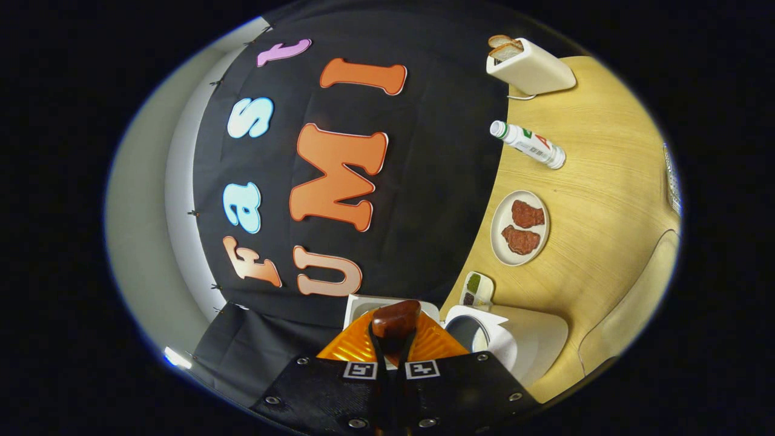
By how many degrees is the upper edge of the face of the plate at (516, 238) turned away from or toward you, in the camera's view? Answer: 7° away from me.
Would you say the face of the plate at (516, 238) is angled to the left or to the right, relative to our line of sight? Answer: To the left.
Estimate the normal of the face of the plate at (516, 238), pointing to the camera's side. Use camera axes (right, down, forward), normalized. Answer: [-0.98, -0.14, -0.13]
